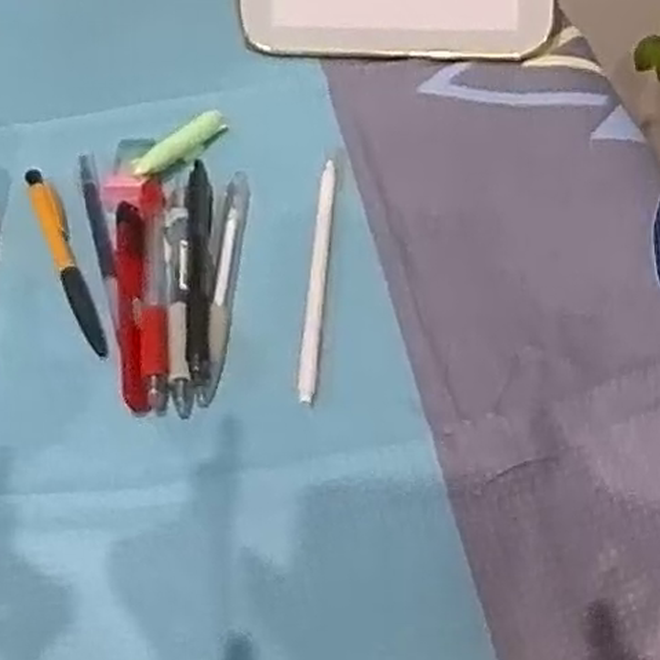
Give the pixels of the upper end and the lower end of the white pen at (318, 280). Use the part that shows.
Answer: (331, 154) and (305, 404)
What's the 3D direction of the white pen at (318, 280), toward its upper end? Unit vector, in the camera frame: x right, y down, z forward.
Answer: (0.07, -0.82, 0.57)
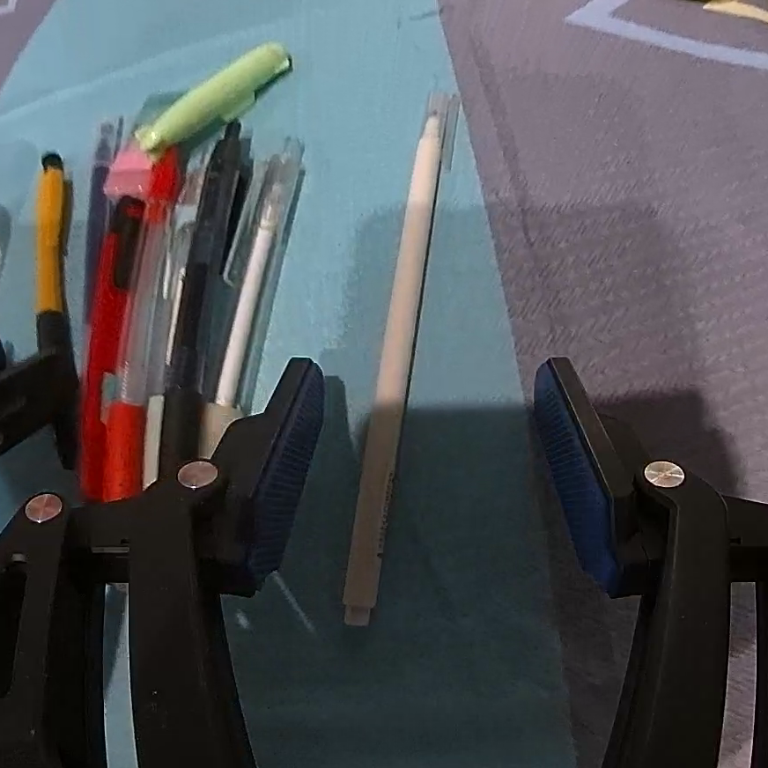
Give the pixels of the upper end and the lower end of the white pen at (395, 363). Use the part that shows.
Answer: (438, 97) and (356, 626)
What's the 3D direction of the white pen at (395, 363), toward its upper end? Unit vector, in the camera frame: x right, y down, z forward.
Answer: (0.15, -0.96, 0.25)
